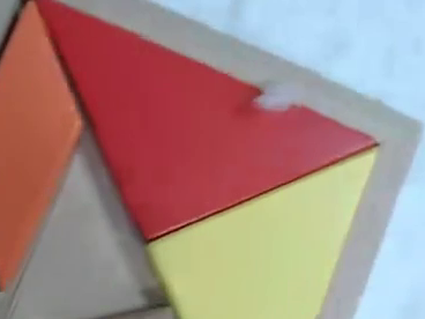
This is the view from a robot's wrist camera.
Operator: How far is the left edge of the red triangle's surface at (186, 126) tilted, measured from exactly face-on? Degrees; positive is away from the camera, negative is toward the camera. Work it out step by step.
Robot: Normal (right, down, forward): [0.21, -0.17, -0.96]
Result: -10
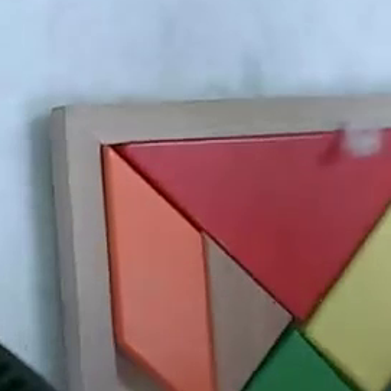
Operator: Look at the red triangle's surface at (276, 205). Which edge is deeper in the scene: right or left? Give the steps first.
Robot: Normal (right, down, forward): [0.55, -0.02, -0.84]
Result: The right edge
